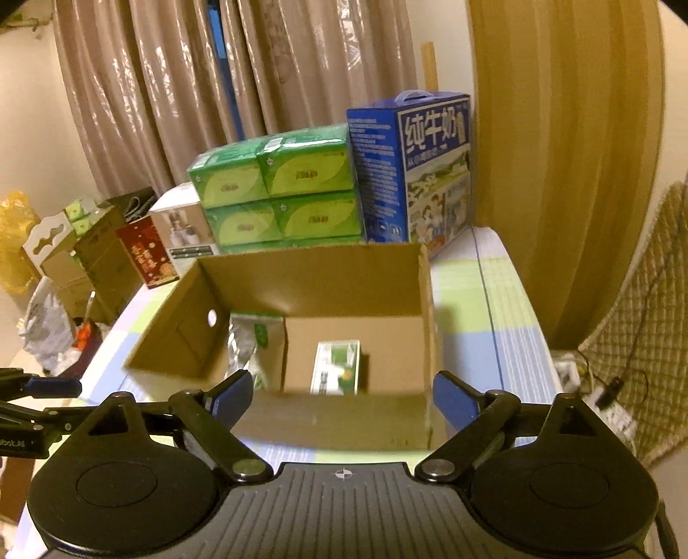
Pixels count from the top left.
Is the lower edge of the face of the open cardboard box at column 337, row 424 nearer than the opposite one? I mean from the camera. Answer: no
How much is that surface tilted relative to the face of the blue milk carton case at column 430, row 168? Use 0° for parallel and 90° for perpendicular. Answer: 51 degrees
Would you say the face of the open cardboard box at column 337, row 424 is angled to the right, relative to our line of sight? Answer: no
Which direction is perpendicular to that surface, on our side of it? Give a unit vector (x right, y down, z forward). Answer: x=-0.12, y=0.63, z=-0.76
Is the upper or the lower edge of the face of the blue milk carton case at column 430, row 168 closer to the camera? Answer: the upper edge
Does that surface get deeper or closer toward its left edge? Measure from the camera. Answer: closer
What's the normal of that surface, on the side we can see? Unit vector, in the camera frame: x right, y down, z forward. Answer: x=0.69, y=0.35, z=-0.64
